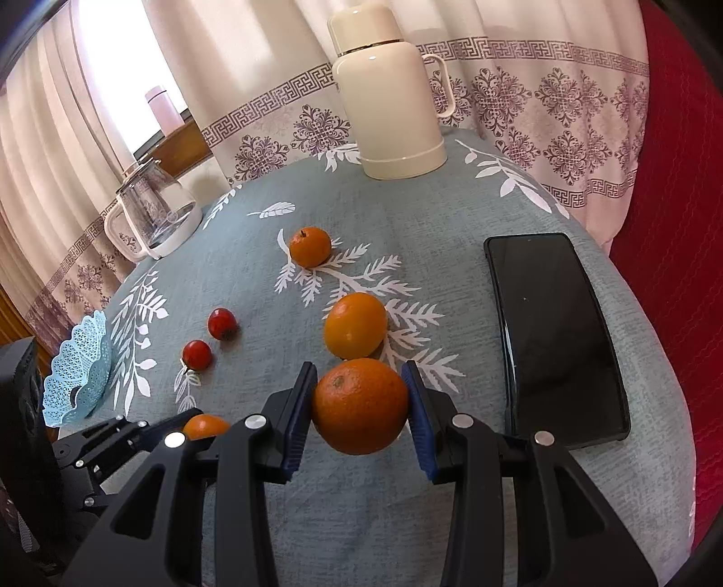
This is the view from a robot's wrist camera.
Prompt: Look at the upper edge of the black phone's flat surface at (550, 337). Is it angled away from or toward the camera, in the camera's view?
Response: Away.

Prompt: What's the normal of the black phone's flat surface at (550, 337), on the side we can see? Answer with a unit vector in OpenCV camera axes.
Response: [-0.29, -0.65, -0.71]

